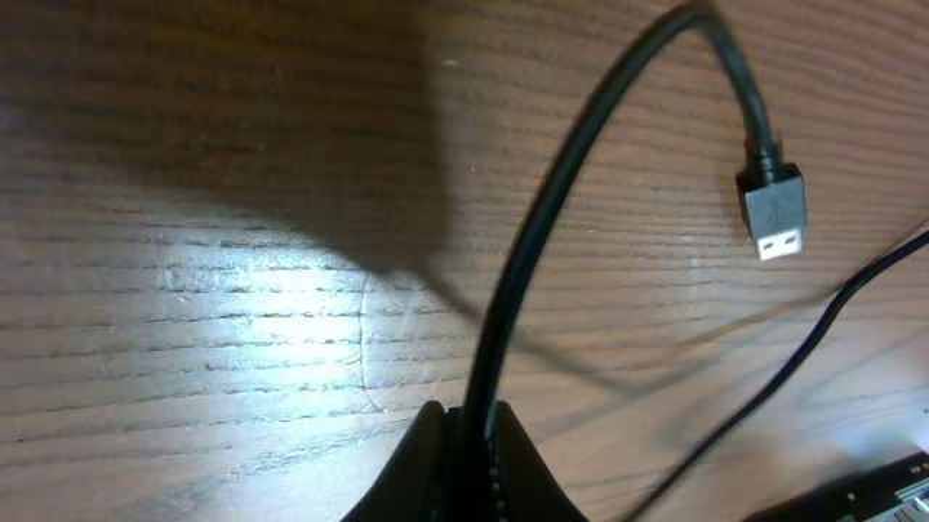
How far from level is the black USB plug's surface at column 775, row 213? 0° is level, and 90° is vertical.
15 degrees
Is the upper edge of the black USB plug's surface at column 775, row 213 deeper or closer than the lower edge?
closer
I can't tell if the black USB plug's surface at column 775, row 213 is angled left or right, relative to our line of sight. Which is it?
right
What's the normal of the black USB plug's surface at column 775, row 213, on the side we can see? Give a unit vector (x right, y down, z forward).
x=0.12, y=0.65, z=-0.75
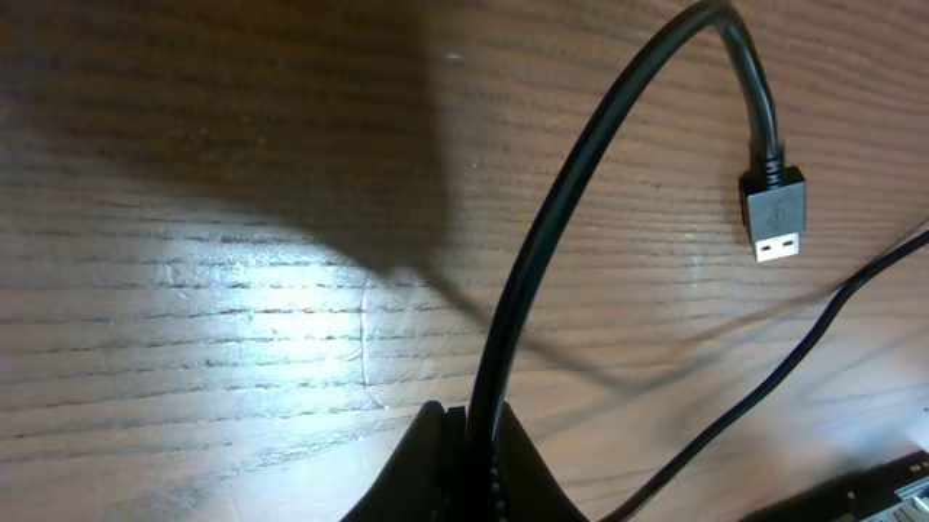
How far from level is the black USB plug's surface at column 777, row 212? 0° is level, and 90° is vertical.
19 degrees
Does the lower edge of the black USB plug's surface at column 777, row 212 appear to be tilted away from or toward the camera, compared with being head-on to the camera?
away
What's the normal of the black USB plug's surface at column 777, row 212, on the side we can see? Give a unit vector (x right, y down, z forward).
x=0.09, y=0.72, z=-0.68
